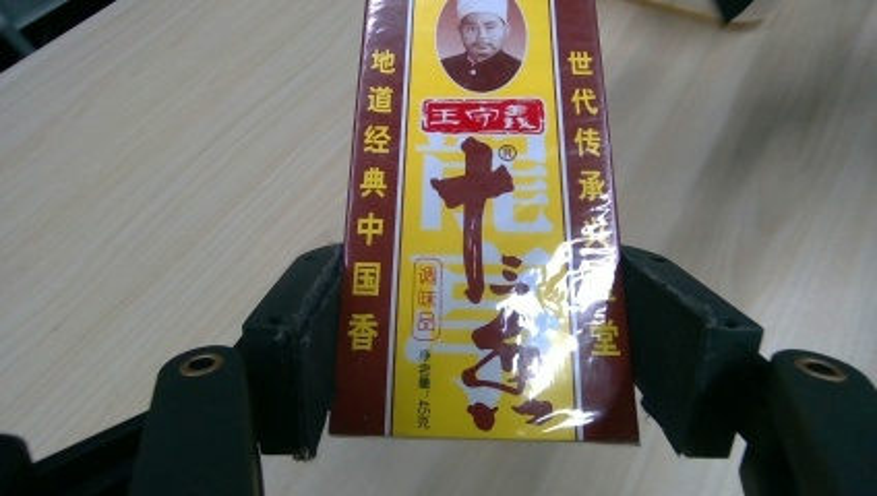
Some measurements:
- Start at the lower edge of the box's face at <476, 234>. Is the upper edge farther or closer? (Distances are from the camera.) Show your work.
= Normal (right, down, forward): x=-0.03, y=-0.27, z=-0.96
Result: farther
